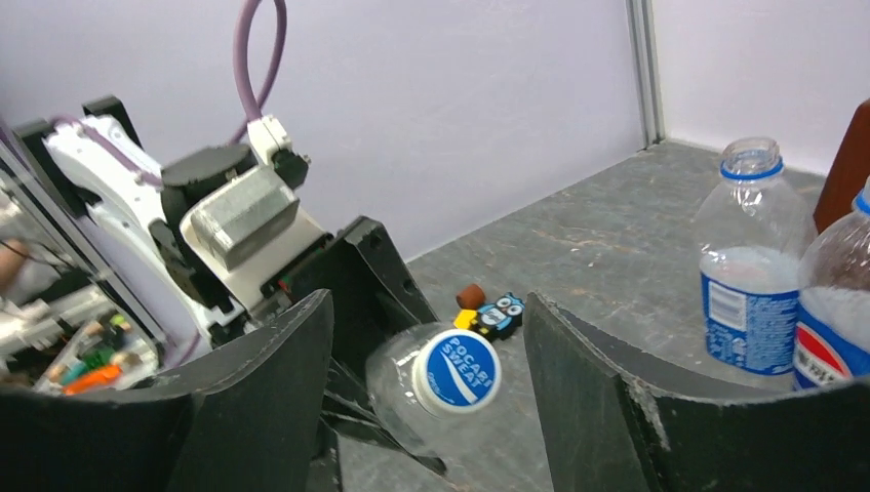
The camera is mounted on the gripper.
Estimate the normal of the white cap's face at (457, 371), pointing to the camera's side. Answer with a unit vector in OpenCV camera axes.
x=0.09, y=-0.37, z=-0.92
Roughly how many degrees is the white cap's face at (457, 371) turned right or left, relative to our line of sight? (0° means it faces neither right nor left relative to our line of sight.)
8° right
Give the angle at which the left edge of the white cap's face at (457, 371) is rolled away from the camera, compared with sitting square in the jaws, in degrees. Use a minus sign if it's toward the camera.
-5
